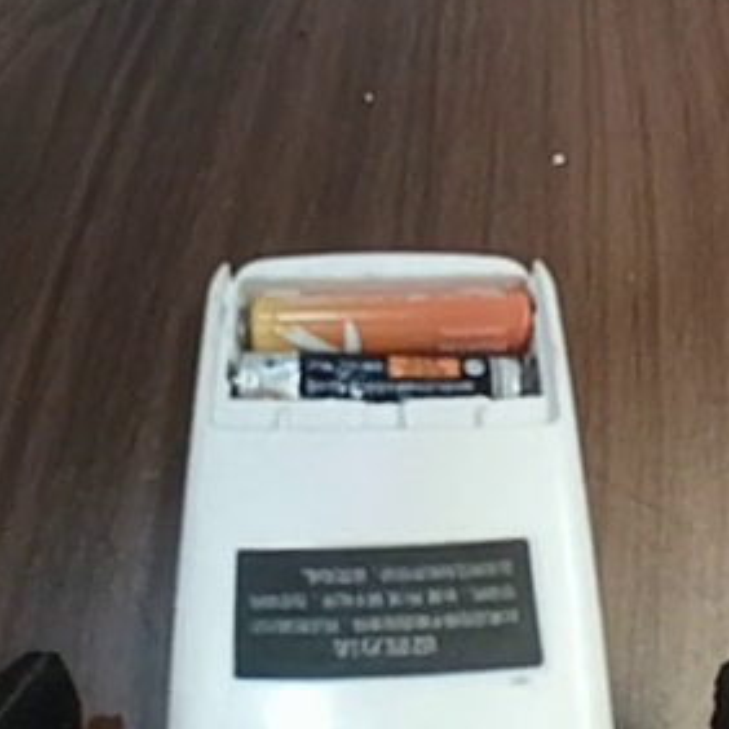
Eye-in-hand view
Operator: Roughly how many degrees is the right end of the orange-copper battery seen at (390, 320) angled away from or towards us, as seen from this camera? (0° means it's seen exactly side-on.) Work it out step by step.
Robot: Ends: right (531, 317); left (249, 322)
Axis, left to right (right, down, forward): [1.00, -0.02, 0.01]
Result: Away from us by 3 deg
